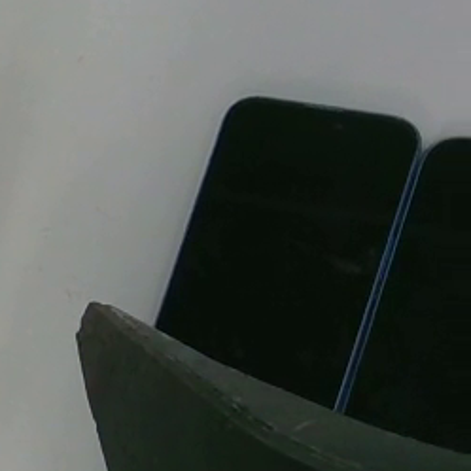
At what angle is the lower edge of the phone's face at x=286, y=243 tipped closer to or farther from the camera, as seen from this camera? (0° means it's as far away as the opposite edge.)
Closer to the camera by 14 deg

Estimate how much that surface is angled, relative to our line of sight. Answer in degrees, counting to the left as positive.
3

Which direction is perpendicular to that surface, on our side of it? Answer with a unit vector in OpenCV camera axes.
x=-0.11, y=-0.25, z=-0.96

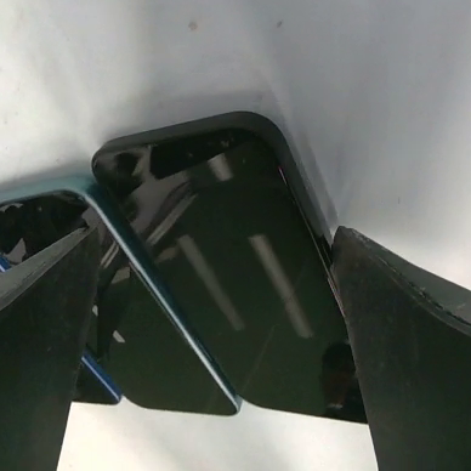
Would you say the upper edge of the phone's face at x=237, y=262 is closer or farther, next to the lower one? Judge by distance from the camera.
Closer

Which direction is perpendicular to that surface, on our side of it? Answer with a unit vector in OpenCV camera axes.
x=-0.25, y=0.66, z=-0.71

